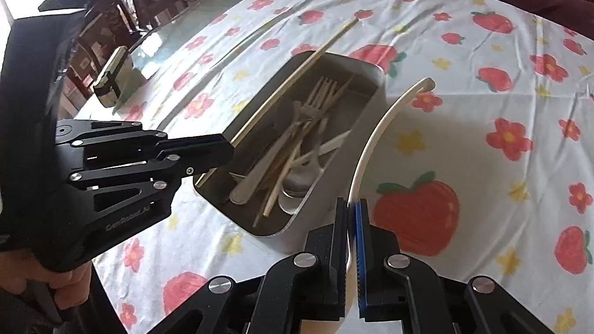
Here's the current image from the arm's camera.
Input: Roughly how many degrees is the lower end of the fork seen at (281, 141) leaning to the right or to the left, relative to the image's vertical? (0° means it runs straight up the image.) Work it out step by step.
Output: Ends: lower (234, 204); upper (331, 79)
Result: Left by 38°.
